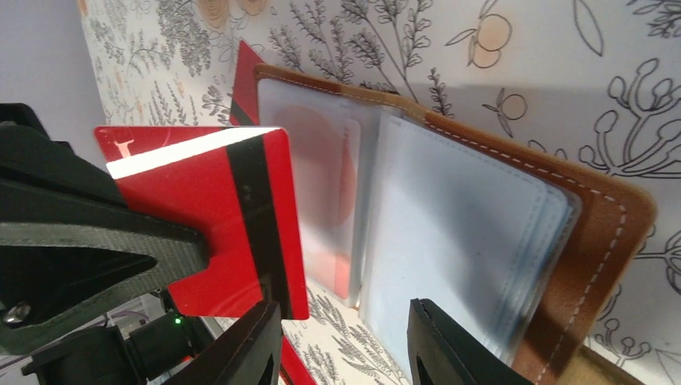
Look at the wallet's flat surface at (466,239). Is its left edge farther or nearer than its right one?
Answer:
farther
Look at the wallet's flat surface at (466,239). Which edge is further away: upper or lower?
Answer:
lower
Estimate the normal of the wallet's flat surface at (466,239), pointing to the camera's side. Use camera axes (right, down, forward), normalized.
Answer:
(-0.85, 0.18, -0.50)
